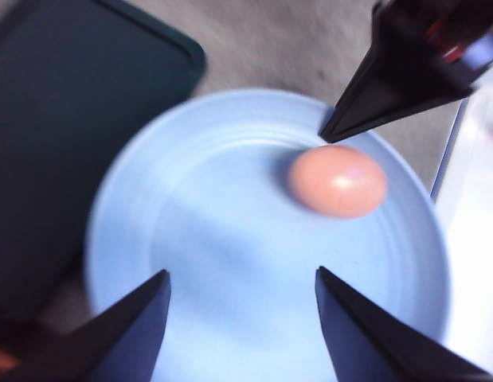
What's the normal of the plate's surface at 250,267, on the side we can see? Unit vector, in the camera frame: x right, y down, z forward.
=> x=0.15, y=-0.33, z=-0.93
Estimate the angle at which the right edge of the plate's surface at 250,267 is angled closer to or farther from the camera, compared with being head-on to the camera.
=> 9 degrees farther from the camera
